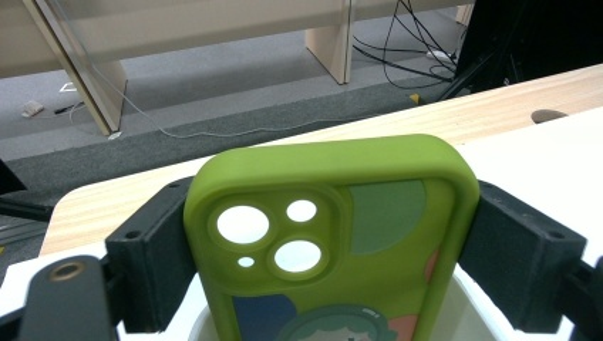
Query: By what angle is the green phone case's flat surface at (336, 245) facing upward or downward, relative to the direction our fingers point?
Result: 8 degrees down
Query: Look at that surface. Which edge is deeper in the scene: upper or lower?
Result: lower
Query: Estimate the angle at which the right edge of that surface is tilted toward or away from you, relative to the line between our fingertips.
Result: 4 degrees away
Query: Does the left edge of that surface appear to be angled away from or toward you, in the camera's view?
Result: toward
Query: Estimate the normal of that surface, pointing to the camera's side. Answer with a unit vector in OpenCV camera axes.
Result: [0.08, 0.43, -0.90]
